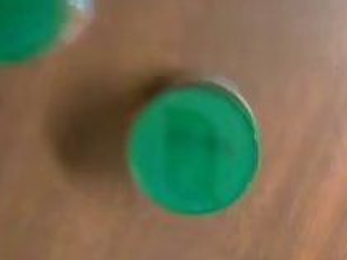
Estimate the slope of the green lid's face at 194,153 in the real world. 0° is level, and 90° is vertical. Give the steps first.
Normal (right, down, forward): x=-0.08, y=0.19, z=-0.98
Up: x=-0.08, y=0.20, z=-0.98
Result: 1°.
